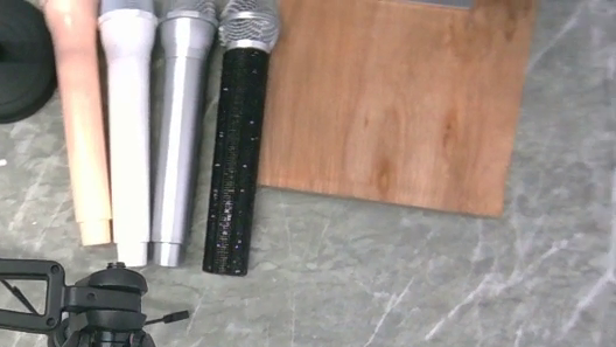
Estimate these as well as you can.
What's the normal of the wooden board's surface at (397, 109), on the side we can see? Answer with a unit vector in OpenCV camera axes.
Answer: [0.32, -0.14, -0.94]
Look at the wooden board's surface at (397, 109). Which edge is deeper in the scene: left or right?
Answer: the right edge
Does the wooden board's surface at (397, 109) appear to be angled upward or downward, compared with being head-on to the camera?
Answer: upward
